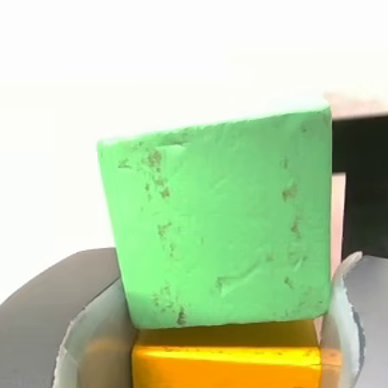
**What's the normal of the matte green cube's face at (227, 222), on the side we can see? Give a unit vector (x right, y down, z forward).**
(-0.07, 0.23, -0.97)

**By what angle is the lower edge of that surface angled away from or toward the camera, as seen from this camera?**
away from the camera by 16°

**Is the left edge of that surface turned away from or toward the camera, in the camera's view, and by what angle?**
away from the camera by 1°

